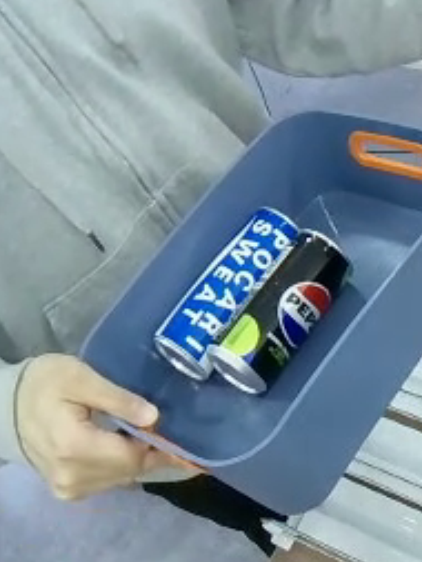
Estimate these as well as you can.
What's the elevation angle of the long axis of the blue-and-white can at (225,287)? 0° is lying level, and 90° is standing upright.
3 degrees
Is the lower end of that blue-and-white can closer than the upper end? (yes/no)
yes
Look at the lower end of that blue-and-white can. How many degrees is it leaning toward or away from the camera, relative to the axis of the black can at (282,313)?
2 degrees toward
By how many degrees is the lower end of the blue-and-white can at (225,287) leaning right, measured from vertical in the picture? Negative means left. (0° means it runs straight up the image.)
-39
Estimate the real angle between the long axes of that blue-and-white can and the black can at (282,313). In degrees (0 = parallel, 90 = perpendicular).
2 degrees
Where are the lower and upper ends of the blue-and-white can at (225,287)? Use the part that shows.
(167,362) and (286,215)
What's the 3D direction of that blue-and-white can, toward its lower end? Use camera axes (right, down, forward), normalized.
(-0.61, 0.73, -0.31)
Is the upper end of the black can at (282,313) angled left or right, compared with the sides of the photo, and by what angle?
37 degrees right
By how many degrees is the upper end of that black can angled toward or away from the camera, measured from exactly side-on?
18 degrees away
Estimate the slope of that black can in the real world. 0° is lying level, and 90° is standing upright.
1 degree
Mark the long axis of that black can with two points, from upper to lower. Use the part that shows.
(336,245) and (230,383)
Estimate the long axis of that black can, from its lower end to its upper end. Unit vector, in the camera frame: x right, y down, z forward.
(0.61, -0.74, 0.28)
